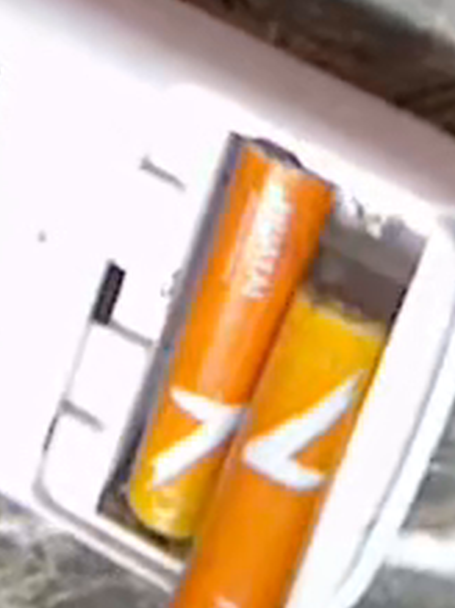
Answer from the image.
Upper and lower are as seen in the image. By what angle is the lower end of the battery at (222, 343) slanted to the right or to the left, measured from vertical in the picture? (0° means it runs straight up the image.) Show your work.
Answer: Ends: lower (151, 535); upper (290, 158)
Result: 20° left.
